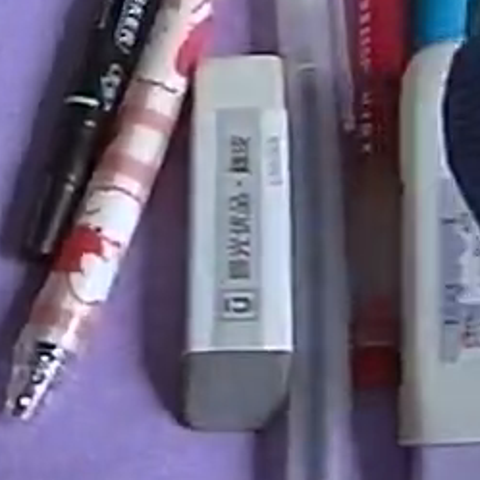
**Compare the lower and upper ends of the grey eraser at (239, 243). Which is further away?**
upper

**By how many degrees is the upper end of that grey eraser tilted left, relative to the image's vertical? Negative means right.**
0

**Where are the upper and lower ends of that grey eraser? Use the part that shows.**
(237, 54) and (235, 431)

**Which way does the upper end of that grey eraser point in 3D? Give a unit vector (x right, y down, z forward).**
(-0.02, -0.93, 0.37)

